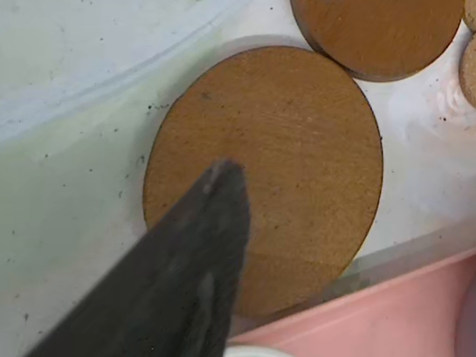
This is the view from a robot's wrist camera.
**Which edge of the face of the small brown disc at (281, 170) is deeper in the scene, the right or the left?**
Right.

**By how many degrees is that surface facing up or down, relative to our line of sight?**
8 deg up.

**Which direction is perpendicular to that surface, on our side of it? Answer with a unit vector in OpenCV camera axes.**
(0.15, -0.13, -0.98)

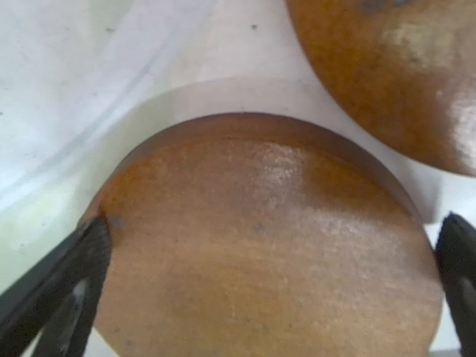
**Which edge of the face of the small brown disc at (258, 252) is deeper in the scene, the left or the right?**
Left.

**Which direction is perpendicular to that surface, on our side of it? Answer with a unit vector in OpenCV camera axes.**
(-0.17, 0.60, -0.78)

